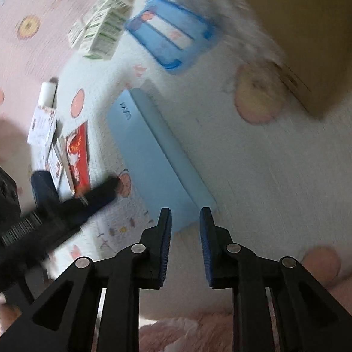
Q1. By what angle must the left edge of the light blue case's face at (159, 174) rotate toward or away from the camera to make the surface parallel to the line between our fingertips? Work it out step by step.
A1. Normal (right, down, forward): [-0.53, 0.13, -0.84]
Line between the fingertips: [1.00, 0.00, -0.04]
Result: Turn it 30 deg toward the camera

